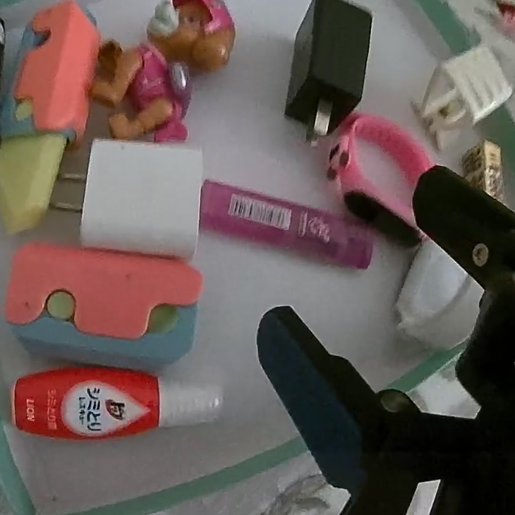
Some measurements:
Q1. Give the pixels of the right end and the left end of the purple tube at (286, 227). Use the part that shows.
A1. (373, 251) and (198, 202)

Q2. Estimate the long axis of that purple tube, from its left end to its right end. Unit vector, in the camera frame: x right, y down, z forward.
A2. x=0.94, y=0.26, z=0.23

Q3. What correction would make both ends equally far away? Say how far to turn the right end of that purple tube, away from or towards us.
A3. Turn it towards us by 17°.

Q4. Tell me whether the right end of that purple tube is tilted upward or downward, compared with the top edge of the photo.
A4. Down.

